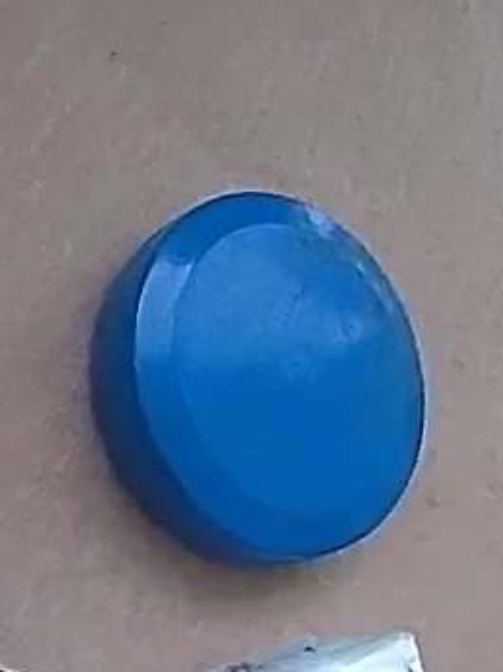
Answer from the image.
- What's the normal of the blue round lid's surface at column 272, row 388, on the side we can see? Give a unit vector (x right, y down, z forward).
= [0.56, -0.26, -0.79]
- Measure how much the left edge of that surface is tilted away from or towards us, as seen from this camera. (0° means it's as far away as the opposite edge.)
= 36 degrees towards.
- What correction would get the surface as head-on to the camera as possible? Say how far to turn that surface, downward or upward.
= Turn it 16 degrees down.
